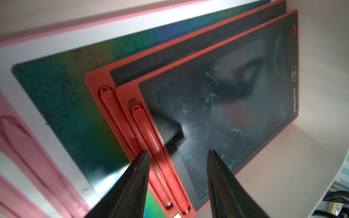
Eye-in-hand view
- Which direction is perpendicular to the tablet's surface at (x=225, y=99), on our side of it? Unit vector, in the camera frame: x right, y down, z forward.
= [0.39, 0.22, -0.89]
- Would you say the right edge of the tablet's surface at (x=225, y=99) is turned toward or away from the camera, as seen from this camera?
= away from the camera
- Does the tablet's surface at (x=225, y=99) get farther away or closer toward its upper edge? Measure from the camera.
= closer
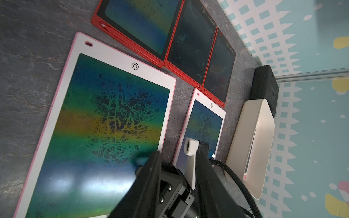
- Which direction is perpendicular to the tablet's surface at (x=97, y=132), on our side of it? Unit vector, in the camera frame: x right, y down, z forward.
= [0.63, -0.02, -0.78]
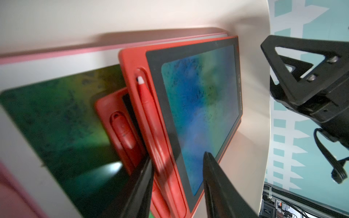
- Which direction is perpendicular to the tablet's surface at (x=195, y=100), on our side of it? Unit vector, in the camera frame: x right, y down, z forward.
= [0.74, 0.06, -0.67]
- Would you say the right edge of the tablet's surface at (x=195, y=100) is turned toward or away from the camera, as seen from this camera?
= away from the camera
